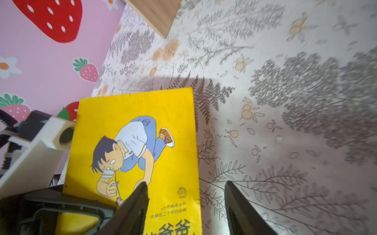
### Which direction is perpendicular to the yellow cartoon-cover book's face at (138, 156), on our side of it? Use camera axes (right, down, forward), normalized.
(-0.05, -0.25, -0.97)

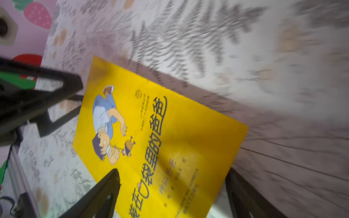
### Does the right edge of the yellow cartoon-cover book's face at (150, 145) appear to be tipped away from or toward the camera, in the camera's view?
toward the camera

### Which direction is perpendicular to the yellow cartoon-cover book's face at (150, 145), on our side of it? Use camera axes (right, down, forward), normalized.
(-0.47, -0.05, -0.88)

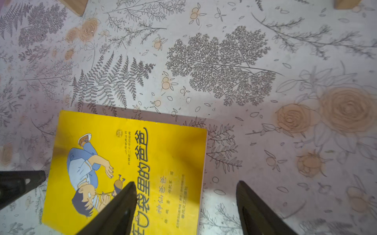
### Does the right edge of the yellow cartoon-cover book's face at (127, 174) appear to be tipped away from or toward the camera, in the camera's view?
toward the camera

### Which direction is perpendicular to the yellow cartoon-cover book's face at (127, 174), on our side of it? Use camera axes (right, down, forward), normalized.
(-0.26, -0.11, -0.96)

